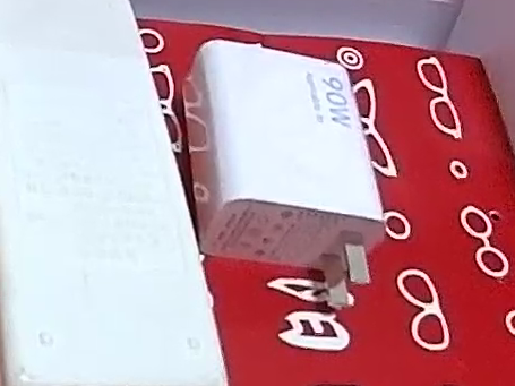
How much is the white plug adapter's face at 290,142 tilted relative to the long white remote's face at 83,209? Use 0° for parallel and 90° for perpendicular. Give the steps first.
Normal (right, down, forward): (0.33, -0.57, -0.75)
Other normal: (0.49, -0.53, -0.70)
Result: 10°
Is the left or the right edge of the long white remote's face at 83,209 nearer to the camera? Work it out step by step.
Normal (right, down, forward): (0.49, -0.53, -0.70)
Result: the left edge
